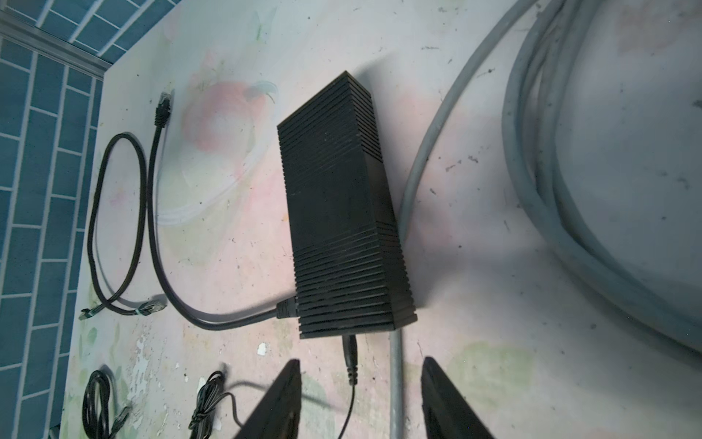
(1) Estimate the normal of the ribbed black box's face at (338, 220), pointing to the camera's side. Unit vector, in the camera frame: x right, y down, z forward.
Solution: x=-0.55, y=-0.14, z=-0.82
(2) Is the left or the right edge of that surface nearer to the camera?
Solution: Right.
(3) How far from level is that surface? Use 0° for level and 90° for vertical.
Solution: 2°.
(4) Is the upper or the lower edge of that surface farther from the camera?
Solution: Upper.
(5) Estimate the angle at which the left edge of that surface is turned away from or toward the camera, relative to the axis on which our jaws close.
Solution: 33° away.
